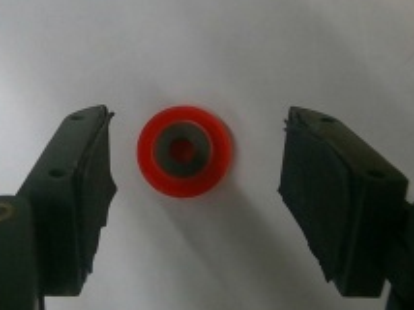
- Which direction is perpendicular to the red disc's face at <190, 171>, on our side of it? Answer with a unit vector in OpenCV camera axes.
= [0.03, -0.17, -0.99]
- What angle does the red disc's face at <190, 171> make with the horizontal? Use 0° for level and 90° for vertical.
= 3 degrees
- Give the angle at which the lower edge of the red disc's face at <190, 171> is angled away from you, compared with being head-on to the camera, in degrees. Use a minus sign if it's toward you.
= -7
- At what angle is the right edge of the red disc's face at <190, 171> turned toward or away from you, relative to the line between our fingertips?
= 5 degrees toward
